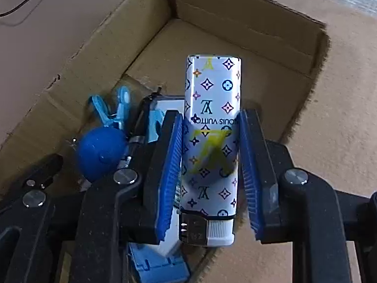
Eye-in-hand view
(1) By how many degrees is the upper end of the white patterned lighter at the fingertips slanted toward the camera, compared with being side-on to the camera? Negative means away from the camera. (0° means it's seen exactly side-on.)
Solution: 7
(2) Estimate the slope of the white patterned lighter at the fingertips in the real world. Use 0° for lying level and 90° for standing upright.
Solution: 20°
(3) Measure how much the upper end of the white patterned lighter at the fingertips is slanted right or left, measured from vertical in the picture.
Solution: 2° right
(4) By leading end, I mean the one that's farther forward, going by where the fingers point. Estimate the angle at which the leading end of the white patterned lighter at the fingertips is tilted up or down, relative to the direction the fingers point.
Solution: 60° up
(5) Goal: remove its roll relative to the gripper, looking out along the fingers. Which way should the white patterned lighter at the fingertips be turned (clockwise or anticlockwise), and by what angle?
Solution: turn it 3° anticlockwise
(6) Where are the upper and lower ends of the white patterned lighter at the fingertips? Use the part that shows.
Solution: (212, 55) and (204, 246)
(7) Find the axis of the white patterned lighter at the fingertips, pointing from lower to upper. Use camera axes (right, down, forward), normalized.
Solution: x=0.05, y=-1.00, z=-0.08
